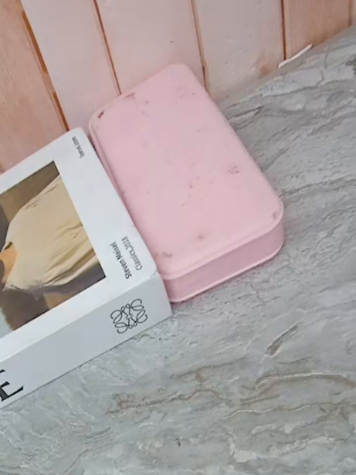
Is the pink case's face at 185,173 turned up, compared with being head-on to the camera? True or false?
True.
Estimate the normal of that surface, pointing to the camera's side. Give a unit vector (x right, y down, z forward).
x=-0.15, y=-0.73, z=-0.67
